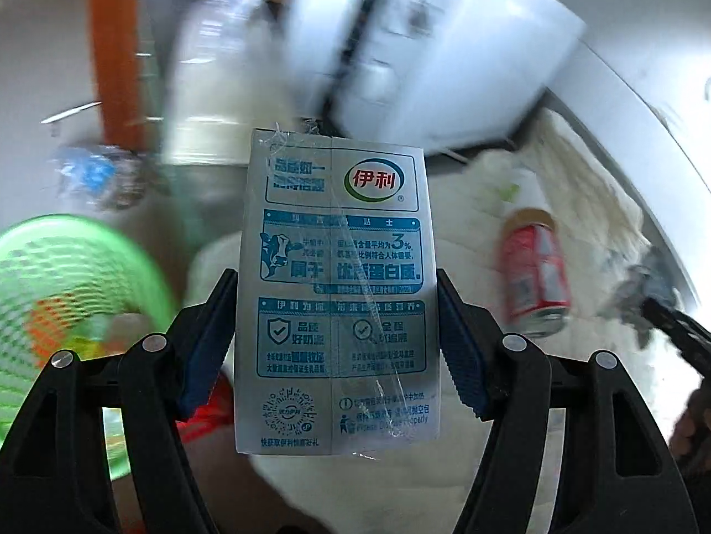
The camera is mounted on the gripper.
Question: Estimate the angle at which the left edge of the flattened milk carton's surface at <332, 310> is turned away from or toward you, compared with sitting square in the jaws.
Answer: toward me by 9°

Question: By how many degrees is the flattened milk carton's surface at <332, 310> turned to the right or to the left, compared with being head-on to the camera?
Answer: to the right by 10°

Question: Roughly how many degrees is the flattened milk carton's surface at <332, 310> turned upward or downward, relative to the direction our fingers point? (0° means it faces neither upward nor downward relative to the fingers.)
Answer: upward by 40°

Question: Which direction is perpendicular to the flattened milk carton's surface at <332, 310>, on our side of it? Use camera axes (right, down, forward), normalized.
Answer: [0.24, -0.20, -0.95]

